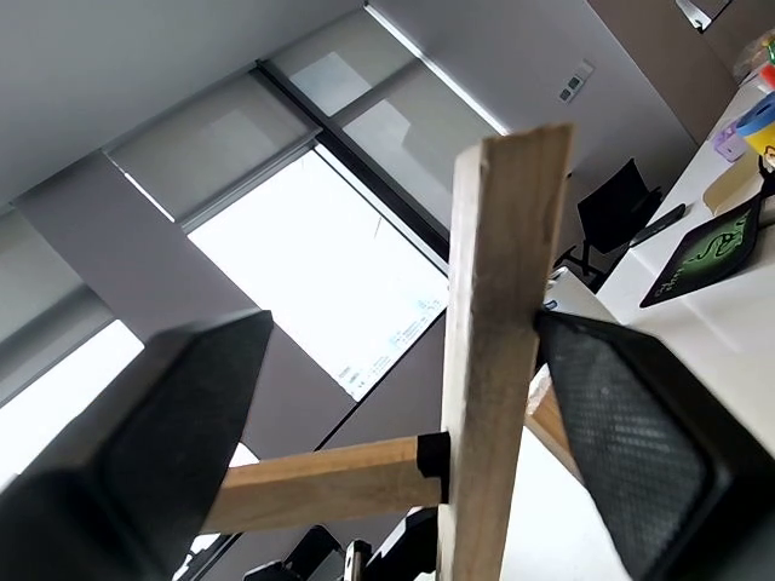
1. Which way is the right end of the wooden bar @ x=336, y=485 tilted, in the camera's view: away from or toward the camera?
toward
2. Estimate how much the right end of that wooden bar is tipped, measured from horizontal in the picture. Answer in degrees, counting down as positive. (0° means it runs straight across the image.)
-10
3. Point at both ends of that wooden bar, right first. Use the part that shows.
x=452, y=465 and x=203, y=508
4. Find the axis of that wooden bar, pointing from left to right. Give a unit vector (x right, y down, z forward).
x=0.96, y=-0.23, z=-0.14
